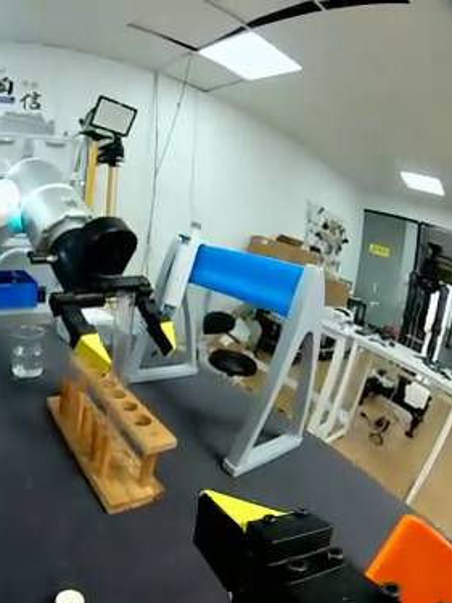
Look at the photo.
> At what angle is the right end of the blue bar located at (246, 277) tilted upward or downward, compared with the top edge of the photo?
Downward by 19 degrees.
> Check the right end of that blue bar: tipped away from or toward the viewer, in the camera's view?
Toward the viewer.
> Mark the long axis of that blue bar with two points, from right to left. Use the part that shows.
(297, 296) and (195, 261)
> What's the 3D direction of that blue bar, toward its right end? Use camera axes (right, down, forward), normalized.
x=0.69, y=0.27, z=-0.68
